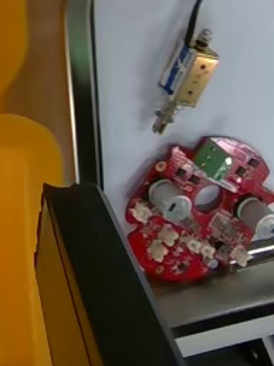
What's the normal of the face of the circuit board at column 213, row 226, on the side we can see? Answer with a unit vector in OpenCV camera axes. [0.48, 0.54, -0.69]
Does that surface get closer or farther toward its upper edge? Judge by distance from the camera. Closer
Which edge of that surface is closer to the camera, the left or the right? The left edge
